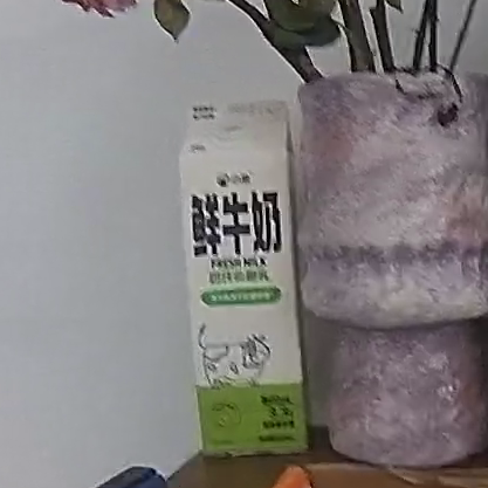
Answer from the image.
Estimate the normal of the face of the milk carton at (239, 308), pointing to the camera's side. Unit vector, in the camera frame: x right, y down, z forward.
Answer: x=-0.14, y=0.08, z=-0.99
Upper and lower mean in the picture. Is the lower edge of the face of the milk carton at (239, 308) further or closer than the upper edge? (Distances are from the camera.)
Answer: Further
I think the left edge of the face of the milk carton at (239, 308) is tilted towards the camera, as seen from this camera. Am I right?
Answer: Nope
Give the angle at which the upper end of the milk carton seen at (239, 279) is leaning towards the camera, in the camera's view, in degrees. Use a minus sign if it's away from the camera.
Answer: 6
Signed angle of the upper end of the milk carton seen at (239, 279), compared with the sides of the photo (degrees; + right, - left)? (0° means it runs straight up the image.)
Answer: -3
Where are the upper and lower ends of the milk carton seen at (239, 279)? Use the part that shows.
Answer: (232, 104) and (251, 454)
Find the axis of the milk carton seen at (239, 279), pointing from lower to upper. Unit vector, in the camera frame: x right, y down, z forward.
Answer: x=-0.05, y=-1.00, z=-0.07
